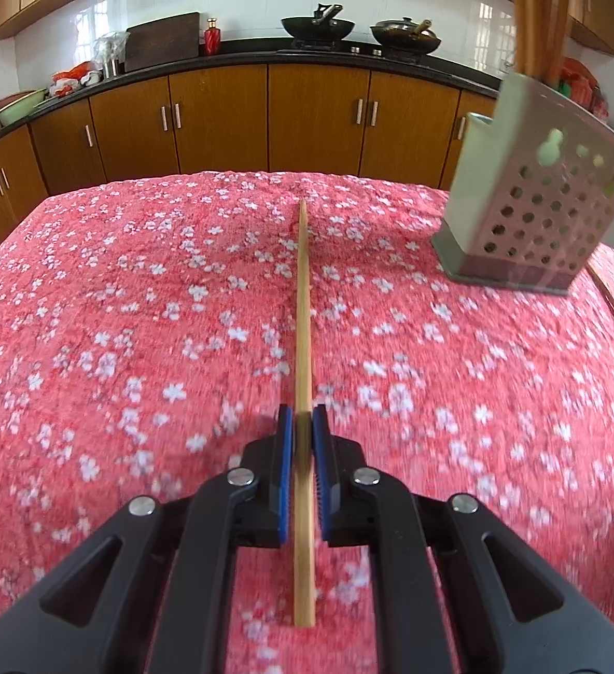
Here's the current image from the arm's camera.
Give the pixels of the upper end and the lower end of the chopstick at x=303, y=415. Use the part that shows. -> x=302, y=199 and x=303, y=627
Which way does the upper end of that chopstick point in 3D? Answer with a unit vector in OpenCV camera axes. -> [-0.01, -0.78, 0.63]
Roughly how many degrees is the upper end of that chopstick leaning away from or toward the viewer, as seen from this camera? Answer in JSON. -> {"direction": "away", "degrees": 41}
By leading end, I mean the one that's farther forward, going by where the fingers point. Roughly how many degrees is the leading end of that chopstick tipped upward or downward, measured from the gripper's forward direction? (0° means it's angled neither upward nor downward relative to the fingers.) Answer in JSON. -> {"direction": "up", "degrees": 36}
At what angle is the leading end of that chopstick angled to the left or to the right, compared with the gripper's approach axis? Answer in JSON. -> {"direction": "none", "degrees": 0}
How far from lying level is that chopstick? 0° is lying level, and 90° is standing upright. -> 0°.
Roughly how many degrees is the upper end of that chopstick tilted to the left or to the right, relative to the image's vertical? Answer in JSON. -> {"direction": "none", "degrees": 0}
